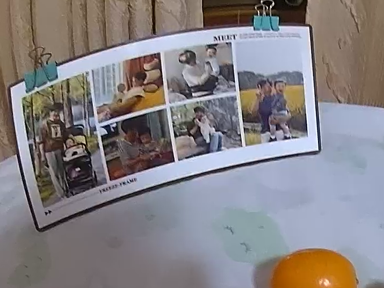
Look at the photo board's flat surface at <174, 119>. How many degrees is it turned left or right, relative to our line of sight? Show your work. Normal (right, down, forward): x=0.14, y=0.02, z=-0.99
Result: right by 5°
